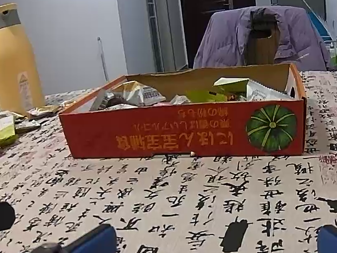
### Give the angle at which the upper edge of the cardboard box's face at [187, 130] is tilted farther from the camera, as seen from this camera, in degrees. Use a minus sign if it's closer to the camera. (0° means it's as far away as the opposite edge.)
-27

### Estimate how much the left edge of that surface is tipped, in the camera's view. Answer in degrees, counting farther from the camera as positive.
15

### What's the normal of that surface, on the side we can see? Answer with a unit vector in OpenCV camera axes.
(-0.29, 0.42, -0.86)

